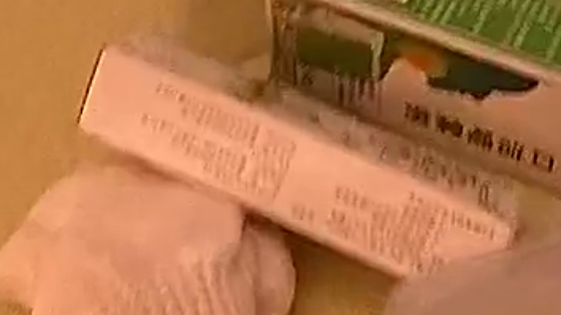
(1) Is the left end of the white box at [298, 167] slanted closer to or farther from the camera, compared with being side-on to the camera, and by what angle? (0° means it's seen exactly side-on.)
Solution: 10° farther from the camera
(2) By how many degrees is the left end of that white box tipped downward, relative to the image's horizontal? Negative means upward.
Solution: -23
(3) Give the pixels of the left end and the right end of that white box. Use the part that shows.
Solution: [91, 77] and [505, 257]
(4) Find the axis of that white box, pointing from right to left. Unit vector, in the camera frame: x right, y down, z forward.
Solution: [-0.90, -0.39, 0.19]
